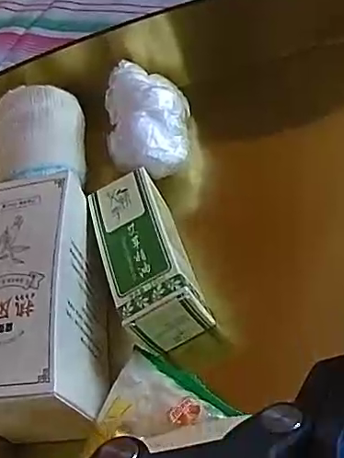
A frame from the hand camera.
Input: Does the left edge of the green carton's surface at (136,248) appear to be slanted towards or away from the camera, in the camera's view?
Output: away
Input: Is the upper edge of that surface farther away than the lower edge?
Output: yep
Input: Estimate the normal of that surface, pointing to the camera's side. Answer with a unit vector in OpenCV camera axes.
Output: [-0.35, -0.54, -0.77]
